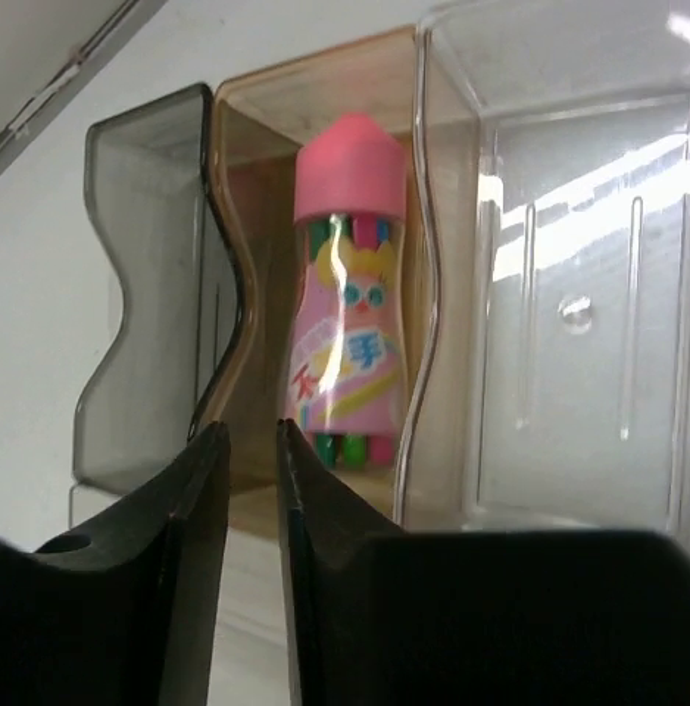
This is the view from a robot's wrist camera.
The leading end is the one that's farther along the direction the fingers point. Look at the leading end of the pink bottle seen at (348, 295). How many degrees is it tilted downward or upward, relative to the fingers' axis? Up by 39°
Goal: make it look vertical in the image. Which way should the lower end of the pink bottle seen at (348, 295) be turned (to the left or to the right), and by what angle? Turn it right by 3°
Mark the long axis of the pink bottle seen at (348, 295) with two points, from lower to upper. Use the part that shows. (338, 465) and (358, 113)
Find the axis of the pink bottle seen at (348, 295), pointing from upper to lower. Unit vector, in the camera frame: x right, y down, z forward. (-0.06, 1.00, -0.03)
